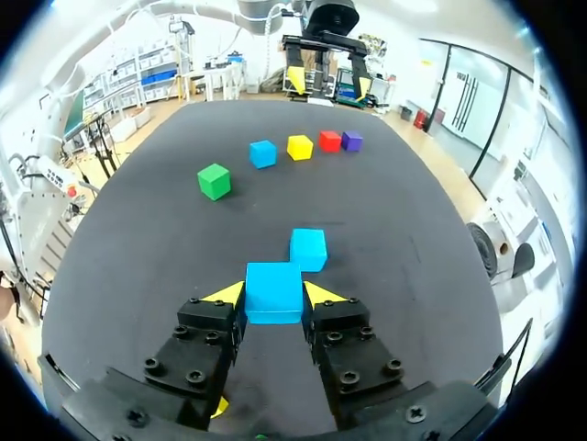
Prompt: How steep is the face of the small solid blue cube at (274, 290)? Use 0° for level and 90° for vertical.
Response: 4°

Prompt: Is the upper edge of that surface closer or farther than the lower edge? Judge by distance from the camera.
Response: farther

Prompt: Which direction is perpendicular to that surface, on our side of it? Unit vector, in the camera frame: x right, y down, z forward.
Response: [0.06, -0.67, -0.74]

